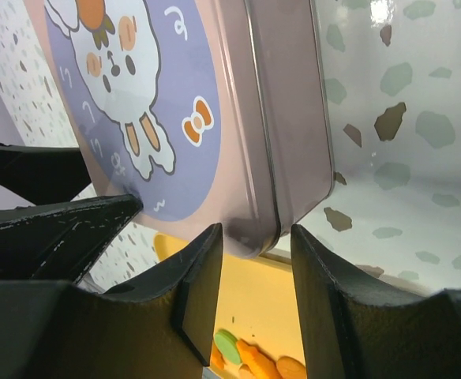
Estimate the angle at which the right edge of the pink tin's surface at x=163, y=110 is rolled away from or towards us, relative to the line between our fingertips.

towards us by 39°

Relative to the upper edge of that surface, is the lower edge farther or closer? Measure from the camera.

farther

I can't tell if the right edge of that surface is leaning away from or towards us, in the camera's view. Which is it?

towards us

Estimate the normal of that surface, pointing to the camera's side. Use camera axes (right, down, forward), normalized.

(-0.70, 0.35, -0.63)

